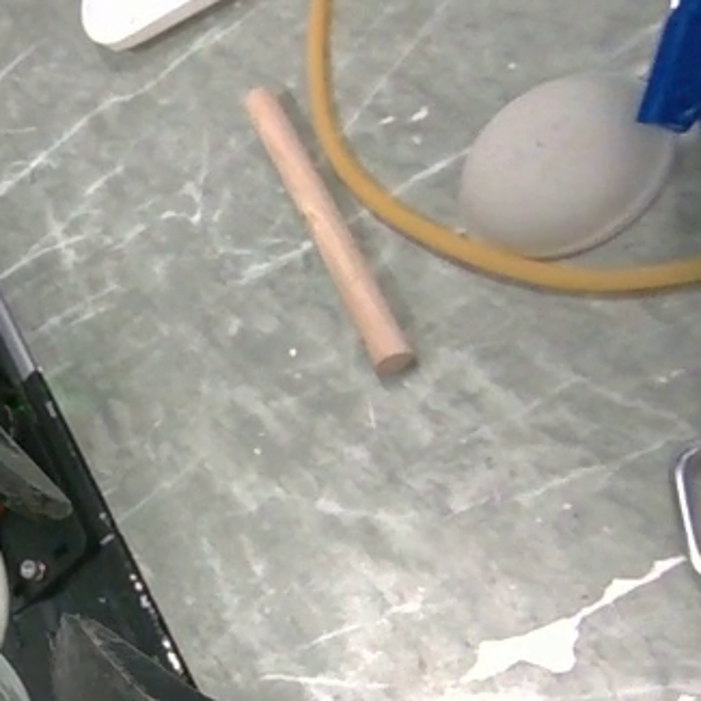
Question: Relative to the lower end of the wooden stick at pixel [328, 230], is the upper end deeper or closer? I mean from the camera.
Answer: deeper

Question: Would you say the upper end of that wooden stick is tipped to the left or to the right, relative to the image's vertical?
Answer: left

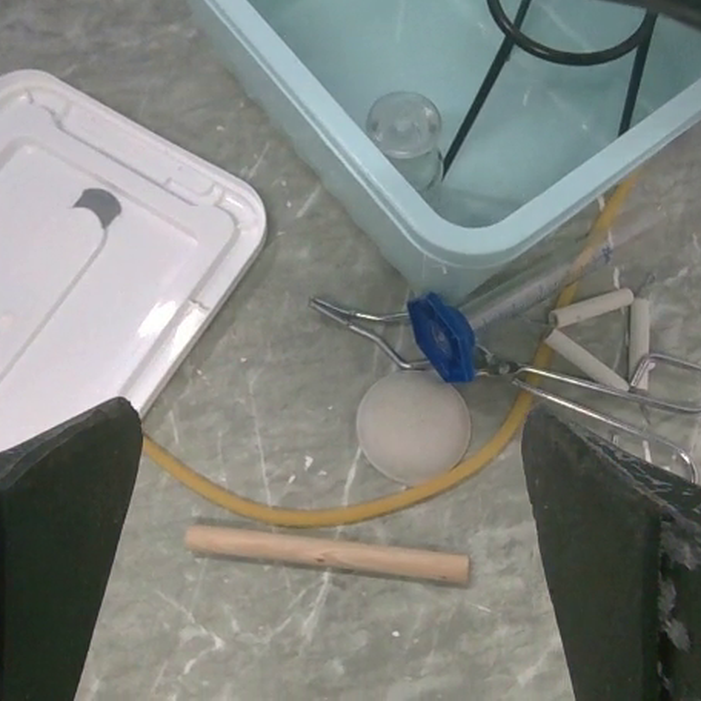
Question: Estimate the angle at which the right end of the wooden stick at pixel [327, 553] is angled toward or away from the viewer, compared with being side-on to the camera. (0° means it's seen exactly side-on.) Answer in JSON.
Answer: {"direction": "toward", "degrees": 4}

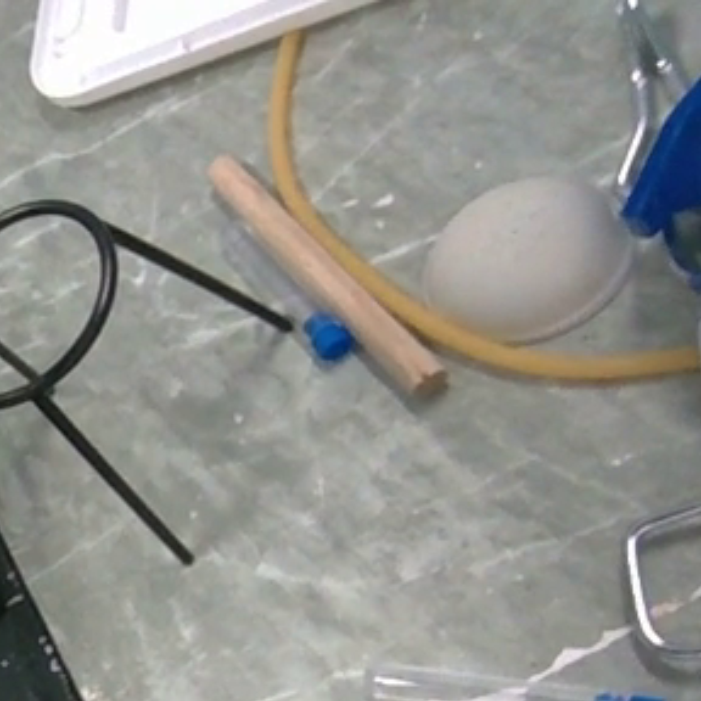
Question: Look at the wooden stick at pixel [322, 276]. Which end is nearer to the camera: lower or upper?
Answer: lower

